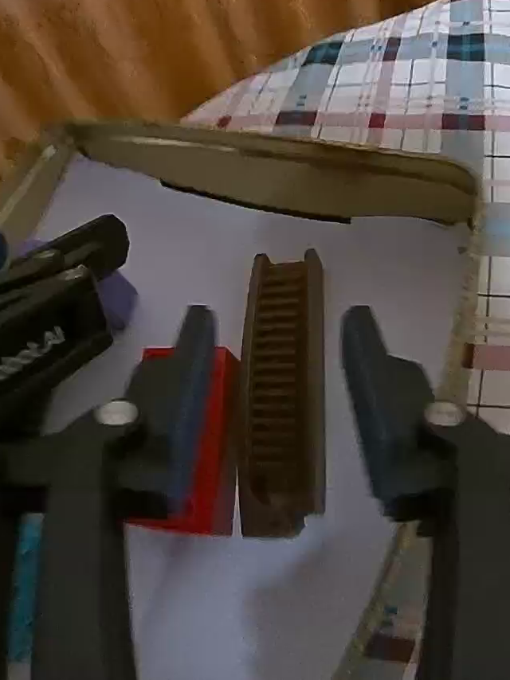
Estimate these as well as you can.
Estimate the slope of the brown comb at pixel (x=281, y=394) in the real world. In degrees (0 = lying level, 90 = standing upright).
2°
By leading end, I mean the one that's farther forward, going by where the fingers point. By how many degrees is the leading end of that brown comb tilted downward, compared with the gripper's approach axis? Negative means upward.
-38
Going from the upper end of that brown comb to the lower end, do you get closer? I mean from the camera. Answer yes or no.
yes
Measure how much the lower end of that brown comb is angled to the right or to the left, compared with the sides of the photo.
left by 1°
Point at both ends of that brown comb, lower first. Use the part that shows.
(x=278, y=538) and (x=284, y=248)
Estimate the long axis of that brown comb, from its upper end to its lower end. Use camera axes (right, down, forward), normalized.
[-0.04, 0.94, -0.34]
